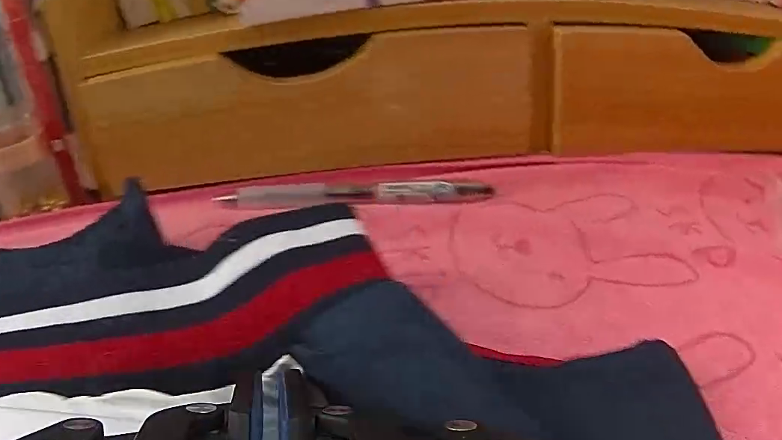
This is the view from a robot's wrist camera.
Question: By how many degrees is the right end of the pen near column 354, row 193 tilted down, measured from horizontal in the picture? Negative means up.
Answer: -2

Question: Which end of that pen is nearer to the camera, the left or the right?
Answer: right

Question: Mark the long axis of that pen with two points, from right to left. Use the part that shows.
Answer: column 494, row 191 and column 214, row 198

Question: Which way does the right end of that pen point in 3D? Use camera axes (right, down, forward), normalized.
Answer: x=1.00, y=-0.02, z=-0.08

